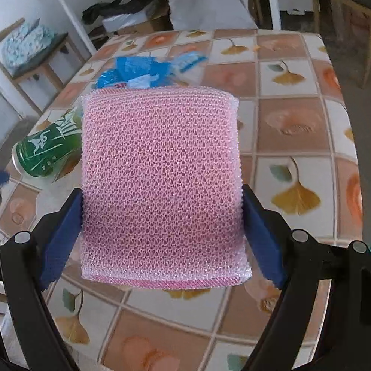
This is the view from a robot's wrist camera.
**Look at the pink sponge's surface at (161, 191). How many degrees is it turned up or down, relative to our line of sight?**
0°

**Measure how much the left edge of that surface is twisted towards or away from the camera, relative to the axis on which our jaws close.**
6° away

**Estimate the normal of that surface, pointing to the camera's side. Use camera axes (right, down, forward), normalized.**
x=0.00, y=-0.03, z=-1.00

